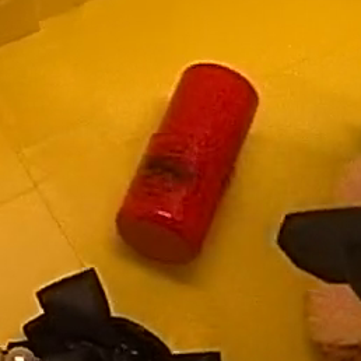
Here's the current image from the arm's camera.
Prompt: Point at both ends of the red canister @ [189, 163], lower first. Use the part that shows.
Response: [151, 259] and [224, 66]

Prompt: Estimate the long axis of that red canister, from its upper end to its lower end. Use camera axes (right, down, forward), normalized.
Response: x=-0.32, y=0.83, z=-0.46

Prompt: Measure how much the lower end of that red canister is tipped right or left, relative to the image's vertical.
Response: 21 degrees left.

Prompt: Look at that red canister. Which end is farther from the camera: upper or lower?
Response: The upper end.

